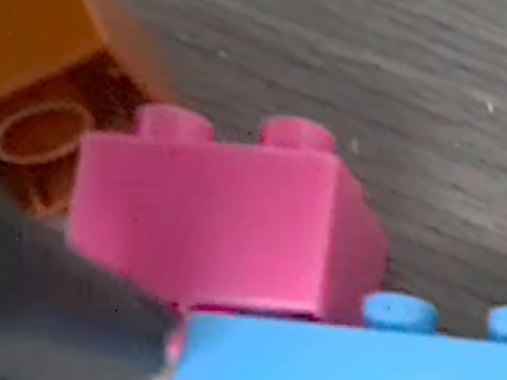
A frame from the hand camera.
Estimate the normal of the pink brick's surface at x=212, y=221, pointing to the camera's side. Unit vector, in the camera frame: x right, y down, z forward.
x=-0.34, y=-0.31, z=-0.89
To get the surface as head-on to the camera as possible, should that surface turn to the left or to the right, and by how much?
Turn it 23° right.
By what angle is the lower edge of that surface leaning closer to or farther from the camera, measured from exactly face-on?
18° closer.
